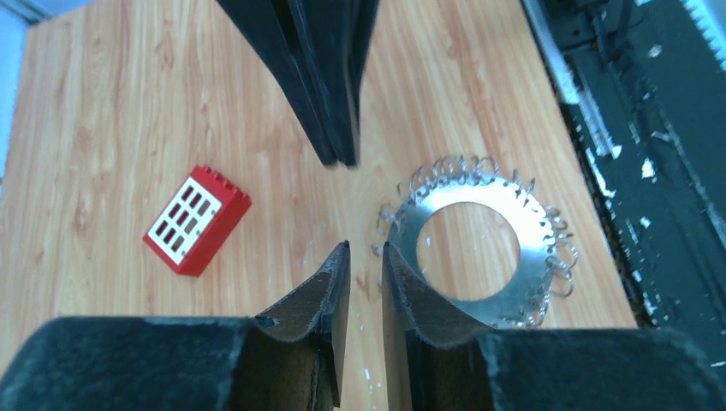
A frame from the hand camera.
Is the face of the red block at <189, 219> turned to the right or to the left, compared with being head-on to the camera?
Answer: left
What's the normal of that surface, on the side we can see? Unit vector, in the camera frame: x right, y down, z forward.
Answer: [-0.27, -0.26, -0.93]
